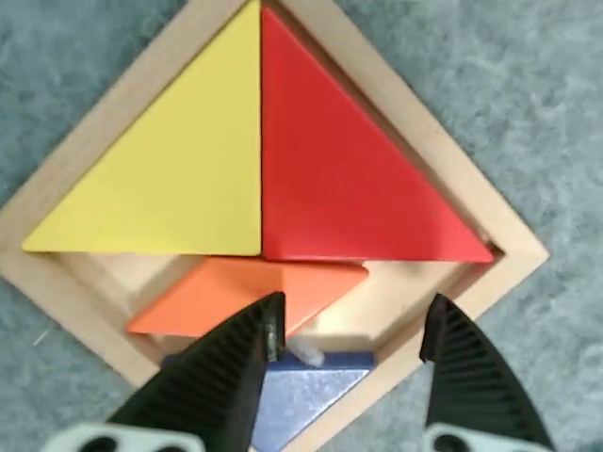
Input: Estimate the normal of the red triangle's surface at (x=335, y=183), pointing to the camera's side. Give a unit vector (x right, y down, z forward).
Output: x=0.02, y=0.20, z=-0.98
